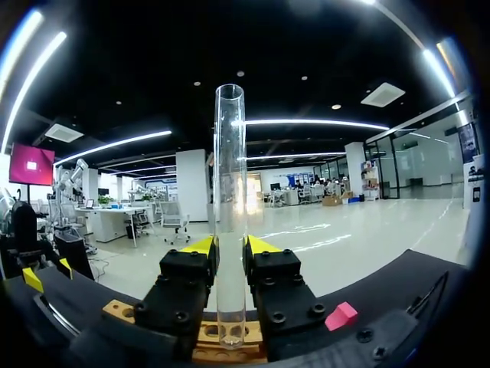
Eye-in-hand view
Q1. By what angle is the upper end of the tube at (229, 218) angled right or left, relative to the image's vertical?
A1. left by 1 degree

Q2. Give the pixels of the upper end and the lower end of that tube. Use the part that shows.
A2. (228, 84) and (234, 348)

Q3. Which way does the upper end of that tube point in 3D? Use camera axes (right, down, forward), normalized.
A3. [-0.03, -0.99, 0.12]

